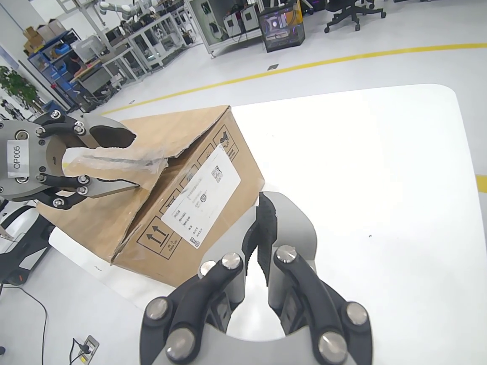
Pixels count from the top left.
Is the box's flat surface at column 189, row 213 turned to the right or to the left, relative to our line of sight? Right.
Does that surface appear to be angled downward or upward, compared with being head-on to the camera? Down.
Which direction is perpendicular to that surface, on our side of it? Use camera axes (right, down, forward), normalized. x=0.78, y=0.11, z=-0.61
